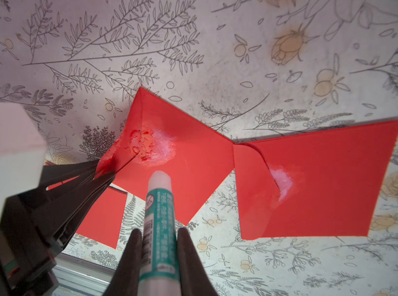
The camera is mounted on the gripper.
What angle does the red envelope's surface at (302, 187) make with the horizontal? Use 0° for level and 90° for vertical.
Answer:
4°.
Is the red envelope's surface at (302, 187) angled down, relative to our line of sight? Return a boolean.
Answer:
True
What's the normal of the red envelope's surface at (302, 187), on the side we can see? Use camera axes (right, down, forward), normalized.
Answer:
[0.06, 0.47, -0.88]
